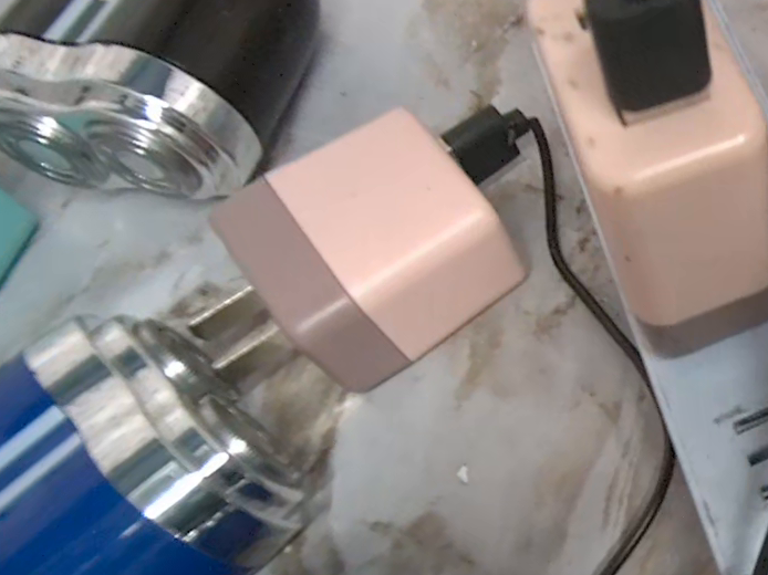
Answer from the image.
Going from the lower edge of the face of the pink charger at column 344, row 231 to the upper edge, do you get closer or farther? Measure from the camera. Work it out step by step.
Normal (right, down, forward): [-0.41, -0.54, -0.74]
Result: Farther.
